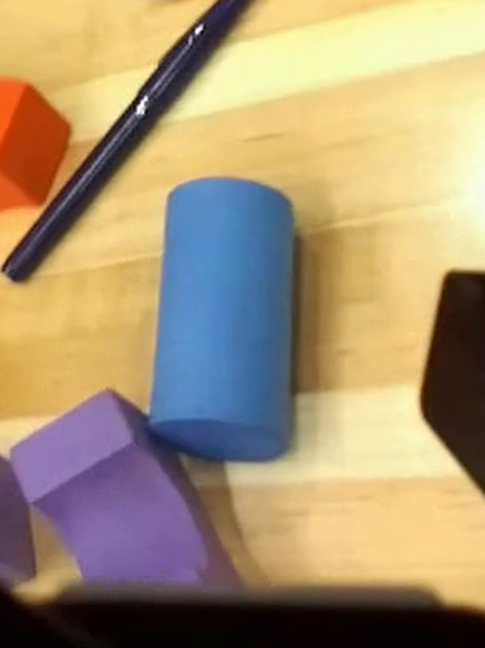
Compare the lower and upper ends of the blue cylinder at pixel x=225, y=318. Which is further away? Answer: Upper.
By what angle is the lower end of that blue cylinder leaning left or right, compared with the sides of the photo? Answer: Left by 1°.
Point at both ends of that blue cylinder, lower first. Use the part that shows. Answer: x=223, y=460 and x=228, y=179
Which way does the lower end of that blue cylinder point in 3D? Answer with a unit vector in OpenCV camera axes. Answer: x=-0.03, y=0.92, z=-0.38
